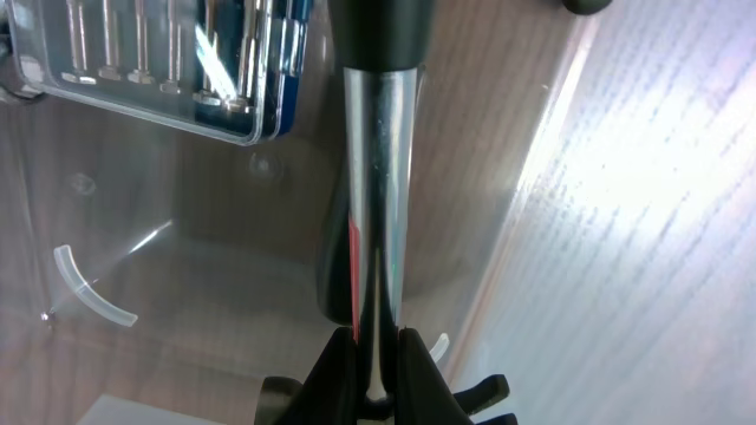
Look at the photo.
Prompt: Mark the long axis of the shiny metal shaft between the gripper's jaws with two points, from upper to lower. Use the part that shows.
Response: x=380, y=69 and x=376, y=401

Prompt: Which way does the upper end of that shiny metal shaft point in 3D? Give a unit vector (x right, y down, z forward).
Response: [0.01, -0.90, -0.43]

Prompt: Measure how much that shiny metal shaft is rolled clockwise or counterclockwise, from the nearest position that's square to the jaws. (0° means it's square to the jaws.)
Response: 0°.

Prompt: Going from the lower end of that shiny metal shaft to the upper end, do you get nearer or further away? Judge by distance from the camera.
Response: Nearer.

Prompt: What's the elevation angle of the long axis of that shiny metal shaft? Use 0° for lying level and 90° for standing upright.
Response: 4°.

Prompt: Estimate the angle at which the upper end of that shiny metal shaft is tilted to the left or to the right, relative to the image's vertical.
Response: 1° to the right.

